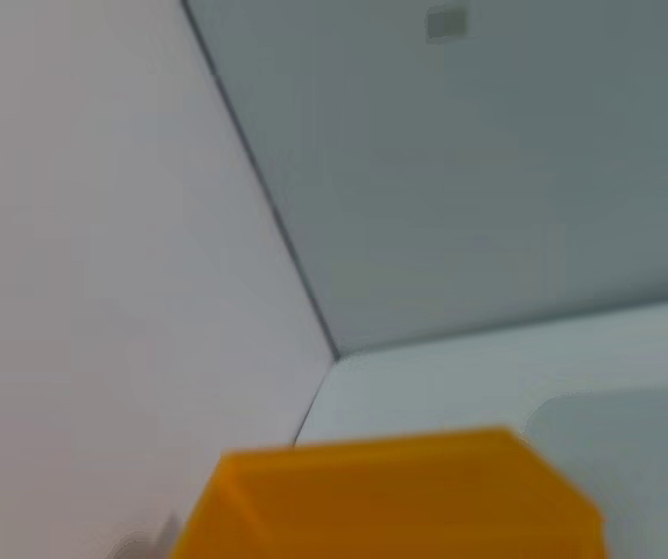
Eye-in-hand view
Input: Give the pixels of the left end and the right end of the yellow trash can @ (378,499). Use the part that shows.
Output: (173,508) and (598,491)
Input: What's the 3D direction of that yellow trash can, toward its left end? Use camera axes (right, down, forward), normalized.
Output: x=-0.91, y=0.17, z=0.37
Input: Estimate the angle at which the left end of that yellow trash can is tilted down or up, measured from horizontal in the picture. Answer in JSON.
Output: {"direction": "down", "degrees": 2}
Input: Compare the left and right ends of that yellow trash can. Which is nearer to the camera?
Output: The right end
